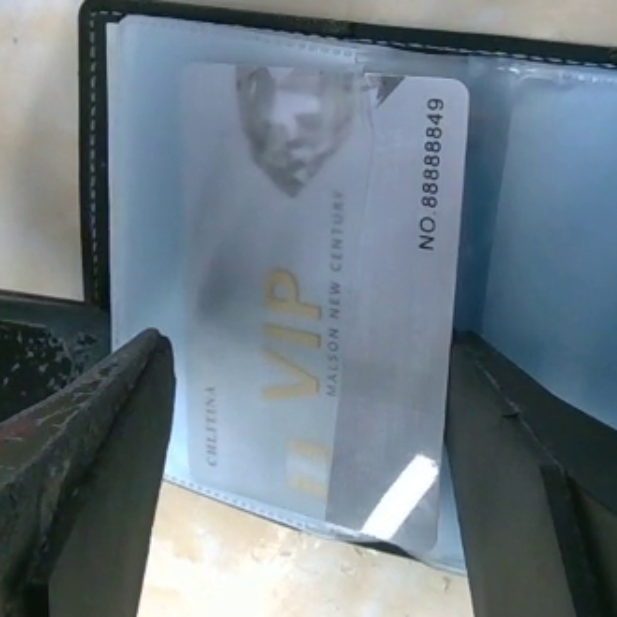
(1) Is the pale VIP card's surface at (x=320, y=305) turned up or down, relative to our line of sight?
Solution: Down.
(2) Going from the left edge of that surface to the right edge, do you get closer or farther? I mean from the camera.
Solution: Closer.
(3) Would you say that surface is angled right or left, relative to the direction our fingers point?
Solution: Left.
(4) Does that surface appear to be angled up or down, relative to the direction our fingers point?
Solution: Up.
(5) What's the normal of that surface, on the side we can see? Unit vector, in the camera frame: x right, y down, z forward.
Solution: [-0.47, 0.31, -0.83]
